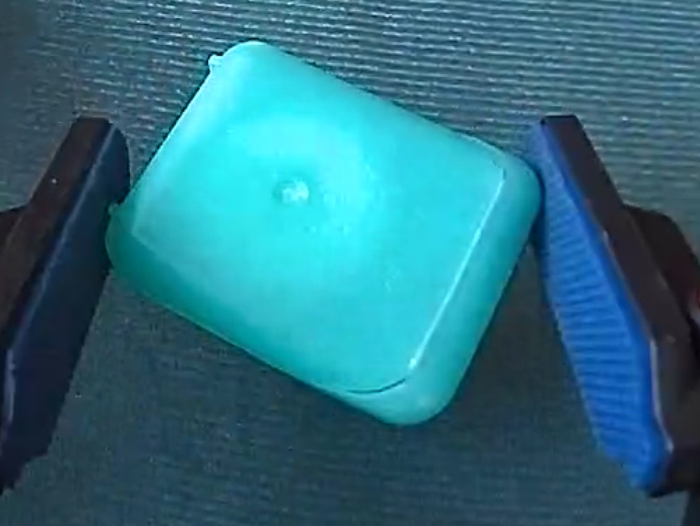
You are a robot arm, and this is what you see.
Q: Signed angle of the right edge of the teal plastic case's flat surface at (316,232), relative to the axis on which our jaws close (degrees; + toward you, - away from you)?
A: 3
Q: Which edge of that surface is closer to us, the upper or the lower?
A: the lower edge
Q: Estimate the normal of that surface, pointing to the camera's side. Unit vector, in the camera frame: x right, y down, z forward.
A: [-0.02, -0.25, -0.97]
